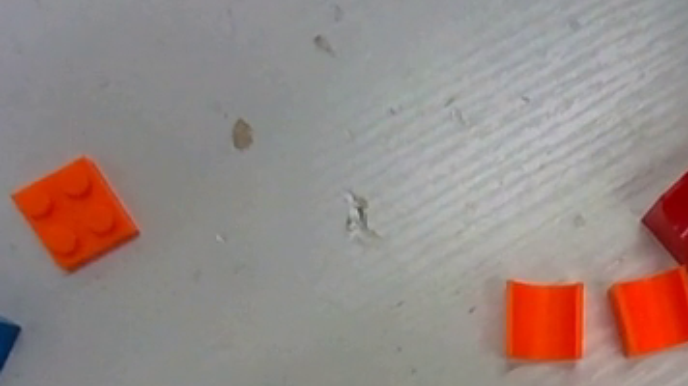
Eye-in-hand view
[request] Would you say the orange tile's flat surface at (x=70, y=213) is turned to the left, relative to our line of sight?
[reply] Yes.
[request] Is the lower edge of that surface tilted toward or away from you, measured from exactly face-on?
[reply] Toward me.
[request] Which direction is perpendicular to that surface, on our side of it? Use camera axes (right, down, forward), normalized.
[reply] [-0.22, -0.25, -0.94]
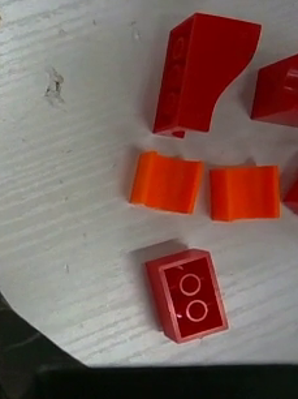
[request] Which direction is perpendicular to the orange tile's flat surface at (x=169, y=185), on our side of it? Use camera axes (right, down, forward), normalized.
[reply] [0.24, 0.03, -0.97]
